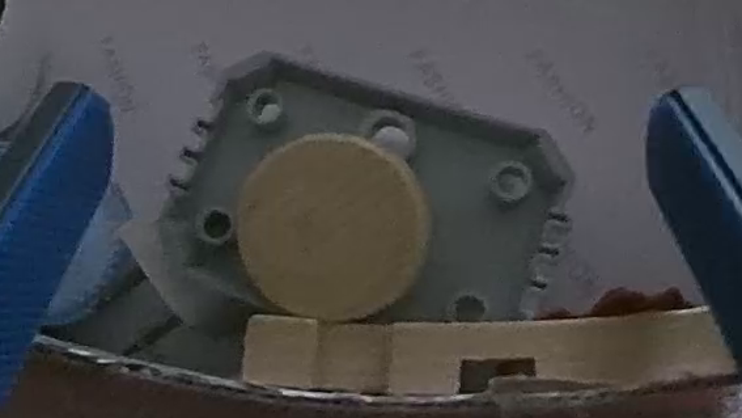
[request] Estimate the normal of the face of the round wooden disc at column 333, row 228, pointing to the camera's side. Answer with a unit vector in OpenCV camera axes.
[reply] [-0.21, 0.03, -0.98]
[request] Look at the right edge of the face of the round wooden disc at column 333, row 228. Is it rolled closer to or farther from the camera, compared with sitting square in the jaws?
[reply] closer
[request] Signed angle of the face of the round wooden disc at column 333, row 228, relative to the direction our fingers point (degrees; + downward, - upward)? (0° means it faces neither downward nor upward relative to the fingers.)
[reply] -37
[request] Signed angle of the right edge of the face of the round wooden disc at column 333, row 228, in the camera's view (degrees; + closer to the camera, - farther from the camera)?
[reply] 15
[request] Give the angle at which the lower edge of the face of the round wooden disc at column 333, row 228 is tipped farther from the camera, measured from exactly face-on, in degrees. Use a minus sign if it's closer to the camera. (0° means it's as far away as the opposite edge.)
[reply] 3
